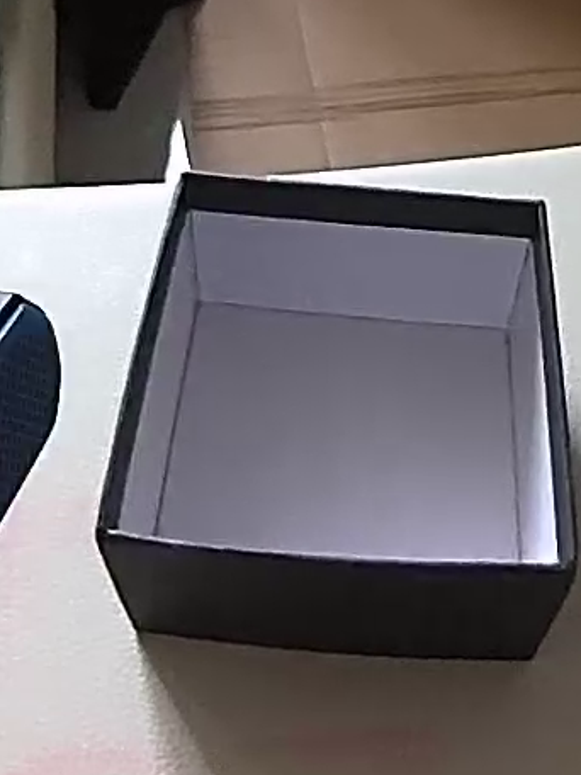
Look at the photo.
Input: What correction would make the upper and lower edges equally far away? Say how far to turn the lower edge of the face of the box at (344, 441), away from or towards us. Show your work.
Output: Normal (right, down, forward): [-0.01, -0.54, -0.84]
Result: turn it away from us by 30 deg
